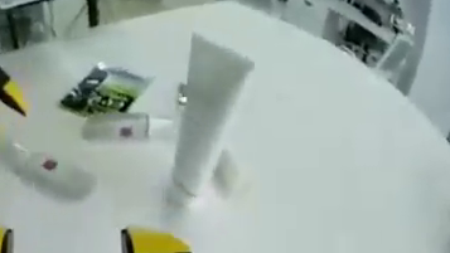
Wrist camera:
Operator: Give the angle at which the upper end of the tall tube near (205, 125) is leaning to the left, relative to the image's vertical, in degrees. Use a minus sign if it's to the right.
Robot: -15
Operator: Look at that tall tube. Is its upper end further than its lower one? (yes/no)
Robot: No.
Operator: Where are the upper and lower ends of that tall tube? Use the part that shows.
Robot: (223, 39) and (178, 209)
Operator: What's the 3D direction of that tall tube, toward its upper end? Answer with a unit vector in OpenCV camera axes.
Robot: x=0.26, y=-0.80, z=-0.54
